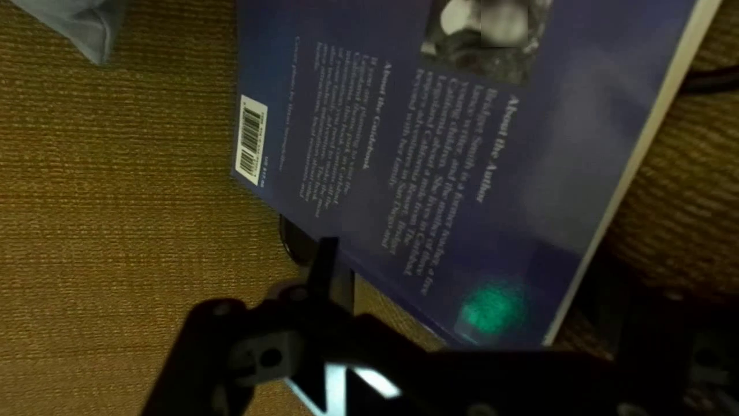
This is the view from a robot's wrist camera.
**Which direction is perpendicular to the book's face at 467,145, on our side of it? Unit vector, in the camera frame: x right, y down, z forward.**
[-0.72, 0.08, -0.69]

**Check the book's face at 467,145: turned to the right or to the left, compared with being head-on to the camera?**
left

